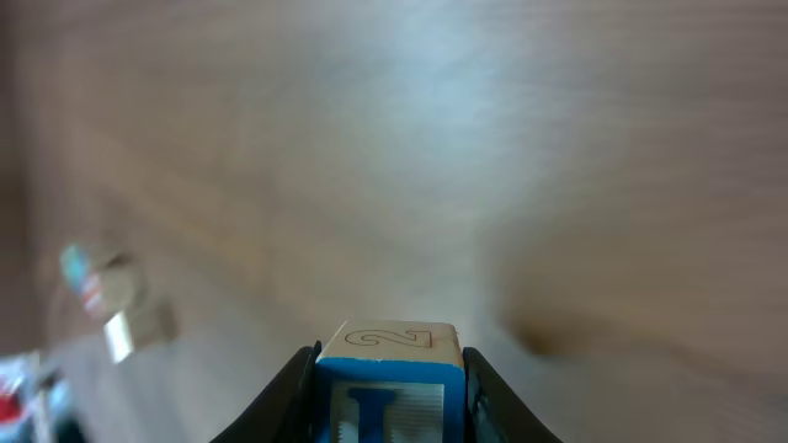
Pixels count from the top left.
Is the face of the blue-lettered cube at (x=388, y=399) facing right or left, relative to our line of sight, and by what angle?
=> 5 deg left
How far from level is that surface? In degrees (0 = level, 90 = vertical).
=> 36 deg
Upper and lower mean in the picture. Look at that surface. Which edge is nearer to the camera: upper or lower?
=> upper
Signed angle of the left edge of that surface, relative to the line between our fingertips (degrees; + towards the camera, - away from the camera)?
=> -4
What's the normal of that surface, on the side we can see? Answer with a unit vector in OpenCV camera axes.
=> (-0.06, 0.11, -0.99)
